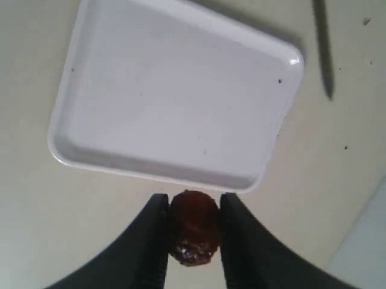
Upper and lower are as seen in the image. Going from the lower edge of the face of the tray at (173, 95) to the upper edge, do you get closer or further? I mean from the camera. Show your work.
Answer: Normal (right, down, forward): [0.34, 0.31, -0.89]
Result: closer
